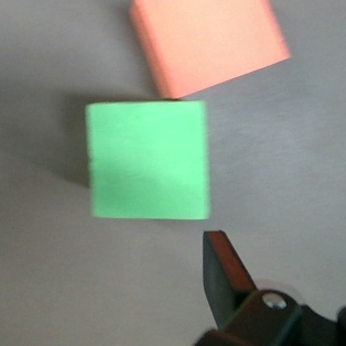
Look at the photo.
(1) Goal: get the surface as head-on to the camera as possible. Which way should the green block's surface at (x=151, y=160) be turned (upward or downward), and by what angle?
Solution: Turn it upward by 10°.
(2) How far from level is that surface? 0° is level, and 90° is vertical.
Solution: 2°.
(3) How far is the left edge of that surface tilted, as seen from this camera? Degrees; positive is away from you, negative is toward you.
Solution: -2
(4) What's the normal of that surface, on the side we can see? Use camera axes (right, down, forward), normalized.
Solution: [0.08, 0.20, -0.98]
